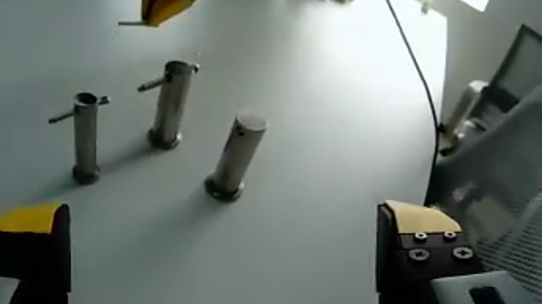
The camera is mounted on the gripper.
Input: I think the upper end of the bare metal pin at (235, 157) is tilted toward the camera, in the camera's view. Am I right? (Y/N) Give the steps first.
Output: Ends: upper (253, 114); lower (218, 200)
Axis, lower to upper (right, down, forward): (0.33, -0.69, -0.64)
Result: Y
